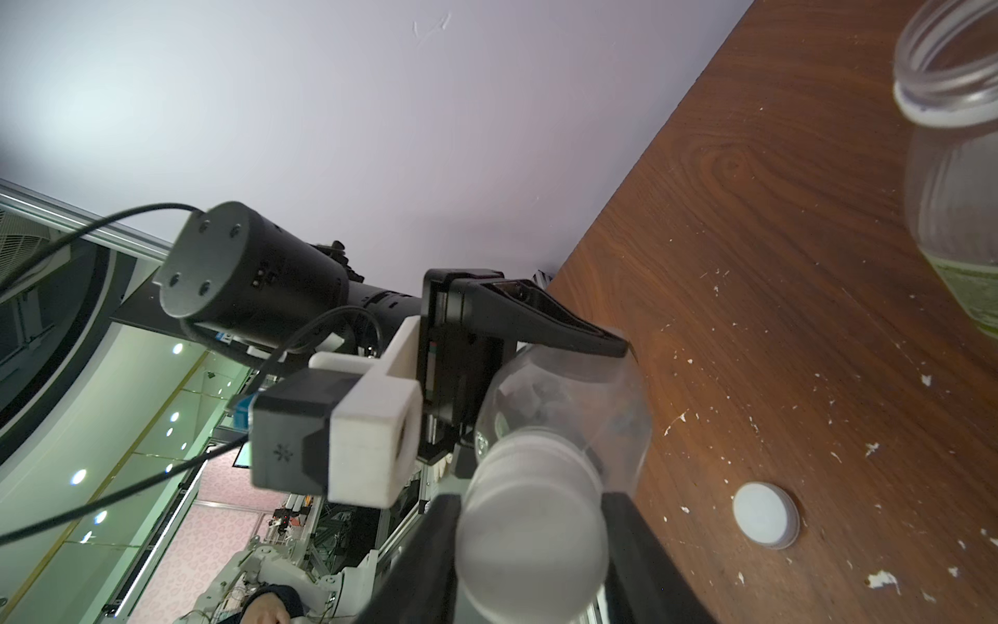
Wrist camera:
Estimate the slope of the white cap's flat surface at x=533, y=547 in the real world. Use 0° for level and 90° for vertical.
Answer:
63°
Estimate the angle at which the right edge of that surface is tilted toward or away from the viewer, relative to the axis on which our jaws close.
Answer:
3° toward
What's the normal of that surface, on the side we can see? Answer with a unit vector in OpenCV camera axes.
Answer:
x=-0.10, y=-0.03, z=-0.99
